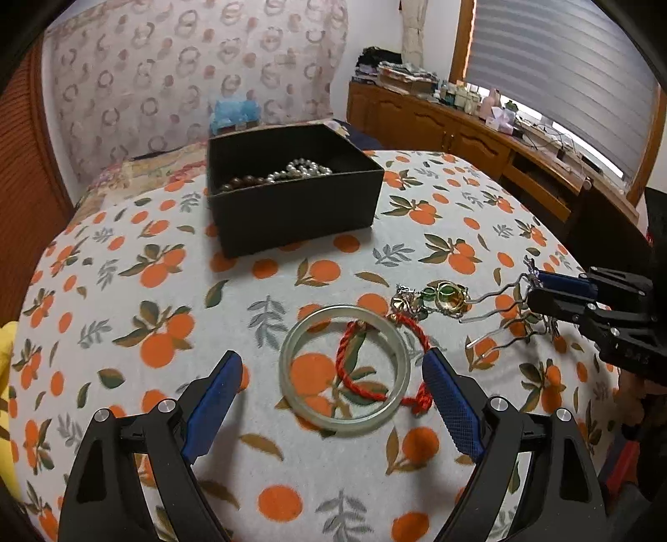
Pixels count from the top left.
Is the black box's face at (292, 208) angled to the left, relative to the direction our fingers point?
No

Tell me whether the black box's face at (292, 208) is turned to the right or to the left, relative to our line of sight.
To the right

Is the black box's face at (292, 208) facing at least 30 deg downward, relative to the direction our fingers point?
Yes

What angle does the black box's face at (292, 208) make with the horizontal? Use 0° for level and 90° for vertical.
89 deg

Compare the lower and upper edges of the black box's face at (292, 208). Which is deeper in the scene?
The lower edge

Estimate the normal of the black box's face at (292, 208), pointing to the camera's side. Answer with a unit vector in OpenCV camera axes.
x=0.40, y=0.72, z=-0.57

